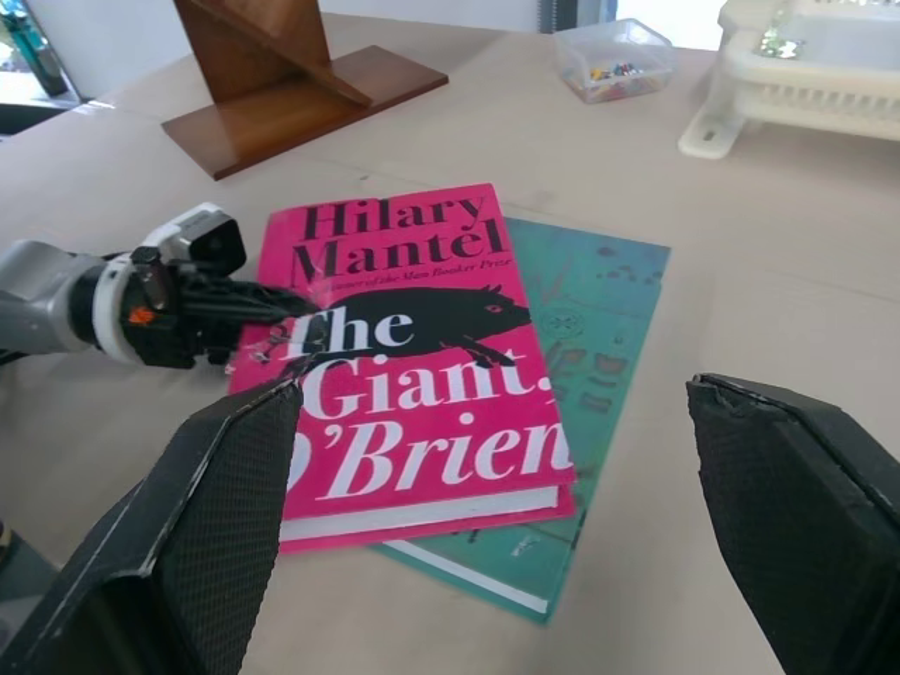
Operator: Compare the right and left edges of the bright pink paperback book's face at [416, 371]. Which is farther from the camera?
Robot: Left.
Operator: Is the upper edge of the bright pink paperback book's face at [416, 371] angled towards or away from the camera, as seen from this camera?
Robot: Away.
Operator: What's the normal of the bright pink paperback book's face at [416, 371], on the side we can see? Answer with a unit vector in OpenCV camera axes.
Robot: x=-0.12, y=-0.68, z=-0.73
